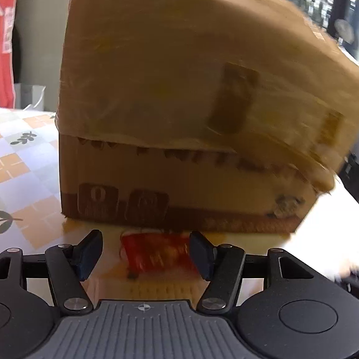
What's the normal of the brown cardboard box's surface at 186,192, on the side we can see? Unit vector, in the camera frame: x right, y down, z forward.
x=0.15, y=0.62, z=-0.77
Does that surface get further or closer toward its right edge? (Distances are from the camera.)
Further.
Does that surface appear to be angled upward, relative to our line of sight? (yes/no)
No.
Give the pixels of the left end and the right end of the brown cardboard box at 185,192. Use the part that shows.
53,179 and 315,204
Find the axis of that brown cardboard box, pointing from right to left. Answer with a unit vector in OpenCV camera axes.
x=-0.96, y=-0.11, z=-0.27
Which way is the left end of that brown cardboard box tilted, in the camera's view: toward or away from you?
Toward me.
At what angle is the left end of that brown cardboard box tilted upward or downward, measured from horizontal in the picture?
Upward by 6°.
